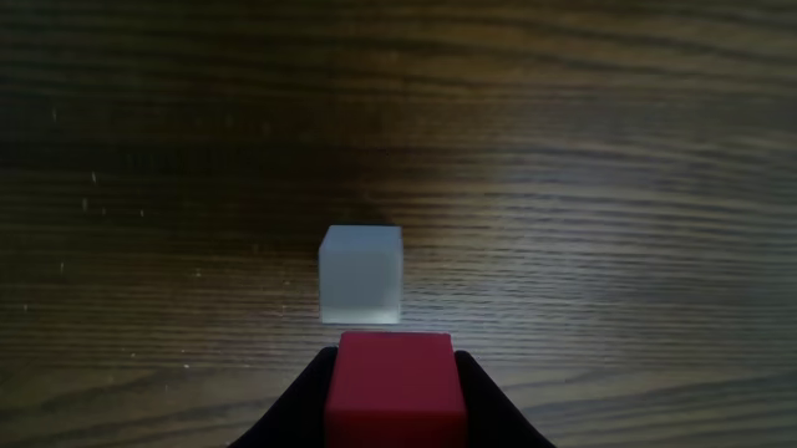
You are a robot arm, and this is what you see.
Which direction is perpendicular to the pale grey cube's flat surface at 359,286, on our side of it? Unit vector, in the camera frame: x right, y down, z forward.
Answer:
x=0.05, y=0.15, z=-0.99
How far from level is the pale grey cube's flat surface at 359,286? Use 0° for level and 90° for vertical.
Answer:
6°.
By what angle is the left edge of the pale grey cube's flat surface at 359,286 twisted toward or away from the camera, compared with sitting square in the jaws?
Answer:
3° toward.
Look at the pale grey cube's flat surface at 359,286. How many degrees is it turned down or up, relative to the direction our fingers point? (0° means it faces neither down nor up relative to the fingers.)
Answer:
18° up.
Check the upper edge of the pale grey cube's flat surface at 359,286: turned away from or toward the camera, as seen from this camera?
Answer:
Toward.
